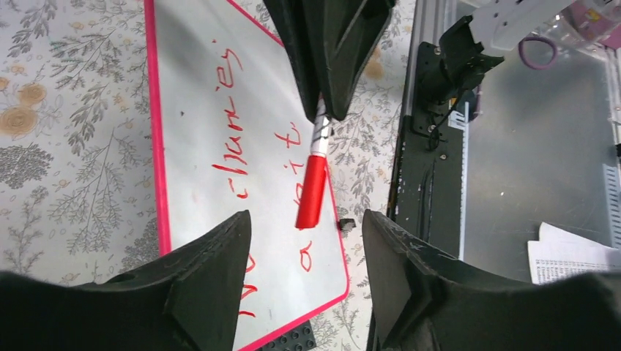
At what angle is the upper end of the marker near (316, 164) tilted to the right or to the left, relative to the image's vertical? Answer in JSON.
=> {"direction": "right", "degrees": 8}
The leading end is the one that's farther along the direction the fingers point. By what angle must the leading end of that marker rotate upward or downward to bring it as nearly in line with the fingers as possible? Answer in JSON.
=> {"turn": "down", "degrees": 31}
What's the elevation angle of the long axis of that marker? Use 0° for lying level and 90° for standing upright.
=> 9 degrees
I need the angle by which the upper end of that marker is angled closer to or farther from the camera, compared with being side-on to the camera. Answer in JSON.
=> {"direction": "farther", "degrees": 13}
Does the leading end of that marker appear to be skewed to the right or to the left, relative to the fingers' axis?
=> right
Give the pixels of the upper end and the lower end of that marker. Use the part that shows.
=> (326, 97) and (307, 229)
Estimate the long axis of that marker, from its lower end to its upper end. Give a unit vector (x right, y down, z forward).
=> x=0.14, y=-0.97, z=0.17
